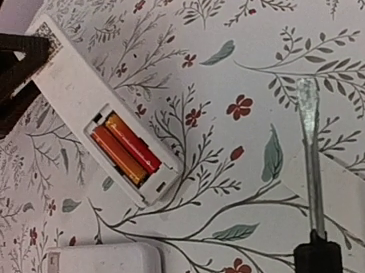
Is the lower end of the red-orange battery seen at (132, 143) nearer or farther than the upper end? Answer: Nearer
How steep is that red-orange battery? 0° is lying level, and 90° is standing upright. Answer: 38°
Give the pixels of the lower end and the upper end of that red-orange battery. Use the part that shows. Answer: (158, 169) and (108, 116)
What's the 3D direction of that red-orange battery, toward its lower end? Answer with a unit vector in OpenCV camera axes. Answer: (0.71, 0.70, -0.11)
